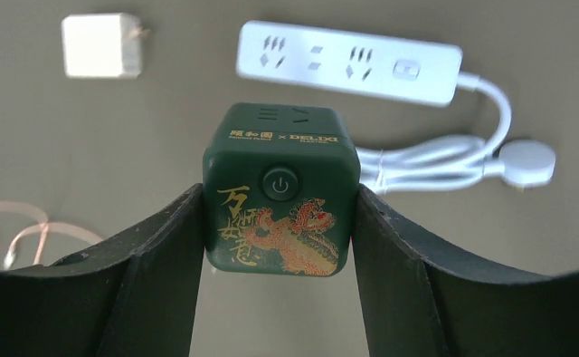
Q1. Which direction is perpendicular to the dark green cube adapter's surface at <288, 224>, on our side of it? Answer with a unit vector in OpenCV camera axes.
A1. (0.01, 0.40, -0.92)

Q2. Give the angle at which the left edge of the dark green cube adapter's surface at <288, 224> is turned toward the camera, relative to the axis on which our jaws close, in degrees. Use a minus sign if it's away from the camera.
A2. 0

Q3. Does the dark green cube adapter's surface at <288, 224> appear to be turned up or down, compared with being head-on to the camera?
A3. Down

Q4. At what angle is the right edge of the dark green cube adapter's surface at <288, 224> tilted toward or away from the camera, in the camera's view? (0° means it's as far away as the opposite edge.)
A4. 0°

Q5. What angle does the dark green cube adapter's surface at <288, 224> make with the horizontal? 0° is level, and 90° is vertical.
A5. 15°

